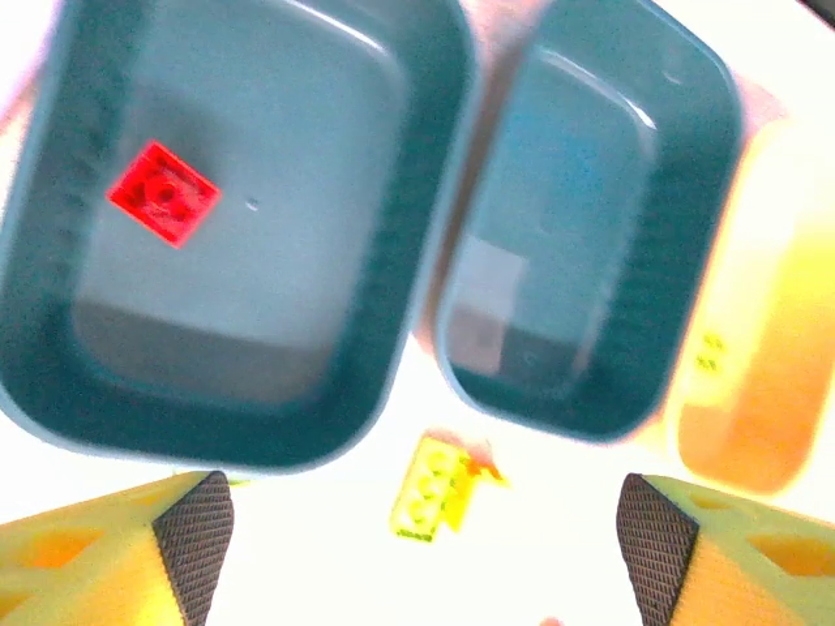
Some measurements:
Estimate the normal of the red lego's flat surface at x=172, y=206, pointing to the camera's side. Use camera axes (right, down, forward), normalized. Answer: (0.41, 0.24, -0.88)
